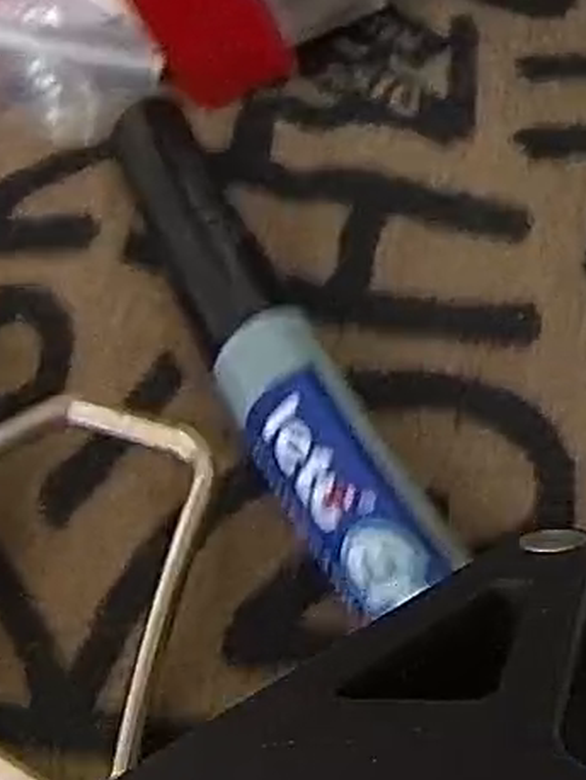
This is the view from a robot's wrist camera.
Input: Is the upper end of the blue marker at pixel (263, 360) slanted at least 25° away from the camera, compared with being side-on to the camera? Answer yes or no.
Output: yes
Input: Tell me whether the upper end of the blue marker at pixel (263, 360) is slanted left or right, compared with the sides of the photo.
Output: left
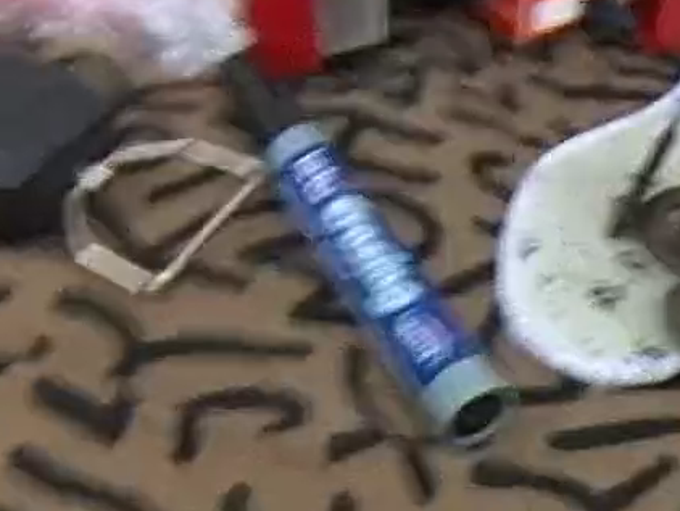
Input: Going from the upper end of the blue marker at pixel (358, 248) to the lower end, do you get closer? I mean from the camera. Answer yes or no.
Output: yes
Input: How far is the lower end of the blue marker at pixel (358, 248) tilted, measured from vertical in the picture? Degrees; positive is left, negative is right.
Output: -34
